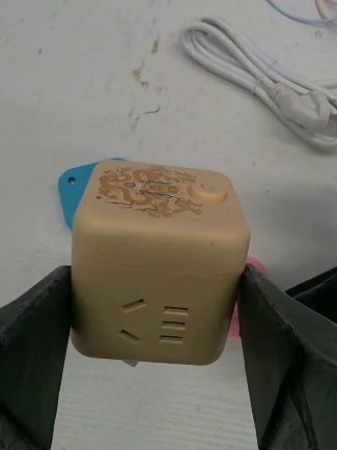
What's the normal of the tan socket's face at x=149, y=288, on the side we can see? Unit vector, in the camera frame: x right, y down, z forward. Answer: [-0.02, 0.39, -0.92]
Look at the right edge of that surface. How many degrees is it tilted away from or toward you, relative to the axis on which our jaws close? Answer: 0 deg
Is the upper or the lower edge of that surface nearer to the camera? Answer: The upper edge
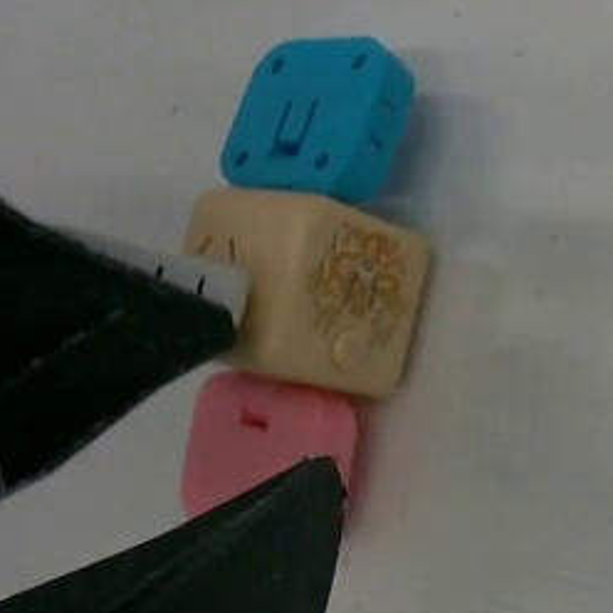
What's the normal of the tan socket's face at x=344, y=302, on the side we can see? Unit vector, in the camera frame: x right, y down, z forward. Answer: [0.65, 0.09, -0.75]
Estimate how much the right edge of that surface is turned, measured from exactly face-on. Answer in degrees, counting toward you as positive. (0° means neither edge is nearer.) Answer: -43
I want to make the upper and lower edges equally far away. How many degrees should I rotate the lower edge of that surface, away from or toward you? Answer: Turn it toward me by 7 deg
